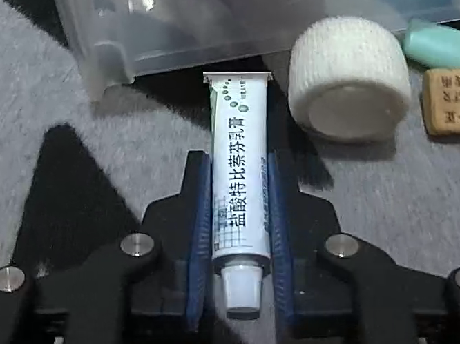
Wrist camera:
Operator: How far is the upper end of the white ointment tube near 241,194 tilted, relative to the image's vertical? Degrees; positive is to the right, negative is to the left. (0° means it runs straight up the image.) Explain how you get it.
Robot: Ends: upper 240,72; lower 241,315
Result: 0
